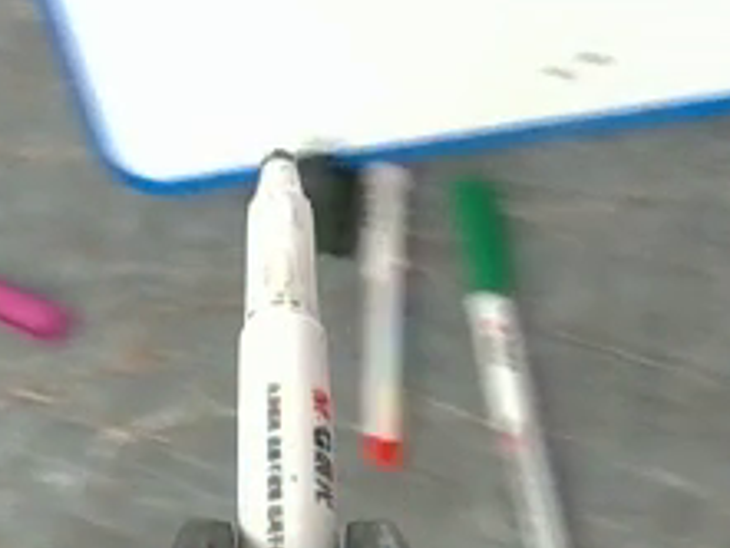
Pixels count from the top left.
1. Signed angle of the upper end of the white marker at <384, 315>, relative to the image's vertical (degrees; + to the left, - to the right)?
-1
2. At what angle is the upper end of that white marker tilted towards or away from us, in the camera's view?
18 deg away.
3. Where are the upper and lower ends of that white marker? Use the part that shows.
<386, 163> and <382, 466>
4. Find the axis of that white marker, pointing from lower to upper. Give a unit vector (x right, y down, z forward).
x=0.02, y=-0.94, z=0.34
